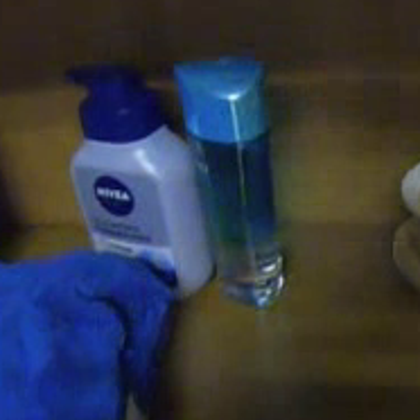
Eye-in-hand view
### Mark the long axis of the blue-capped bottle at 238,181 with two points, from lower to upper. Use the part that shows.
261,306 and 218,57

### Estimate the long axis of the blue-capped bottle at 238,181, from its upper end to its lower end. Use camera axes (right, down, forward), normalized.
(0.17, 0.80, 0.57)

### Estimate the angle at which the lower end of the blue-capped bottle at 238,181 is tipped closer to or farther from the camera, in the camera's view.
farther by 34°

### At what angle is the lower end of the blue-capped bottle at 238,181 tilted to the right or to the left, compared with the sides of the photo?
right by 10°

